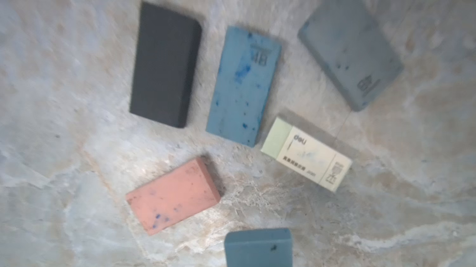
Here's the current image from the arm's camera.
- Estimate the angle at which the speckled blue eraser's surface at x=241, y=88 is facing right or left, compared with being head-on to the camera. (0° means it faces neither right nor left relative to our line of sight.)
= left by 8°
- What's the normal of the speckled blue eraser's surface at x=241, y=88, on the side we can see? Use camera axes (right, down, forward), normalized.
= [-0.16, 0.02, -0.99]
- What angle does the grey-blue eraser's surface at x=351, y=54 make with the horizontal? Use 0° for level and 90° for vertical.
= 1°
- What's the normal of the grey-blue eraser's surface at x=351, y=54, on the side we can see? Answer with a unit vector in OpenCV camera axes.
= [-0.16, 0.02, -0.99]
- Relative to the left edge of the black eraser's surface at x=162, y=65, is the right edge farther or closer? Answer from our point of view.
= closer
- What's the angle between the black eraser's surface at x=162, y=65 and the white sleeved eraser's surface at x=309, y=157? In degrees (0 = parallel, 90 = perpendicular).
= 3°
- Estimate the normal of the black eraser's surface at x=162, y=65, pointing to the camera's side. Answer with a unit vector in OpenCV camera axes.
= [-0.12, 0.03, -0.99]
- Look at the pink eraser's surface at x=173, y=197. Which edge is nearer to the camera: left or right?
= the right edge
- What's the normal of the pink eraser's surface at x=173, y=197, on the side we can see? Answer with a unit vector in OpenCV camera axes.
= [-0.14, 0.03, -0.99]
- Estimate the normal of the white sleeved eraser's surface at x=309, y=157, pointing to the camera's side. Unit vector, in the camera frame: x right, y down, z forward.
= [-0.17, 0.05, -0.98]
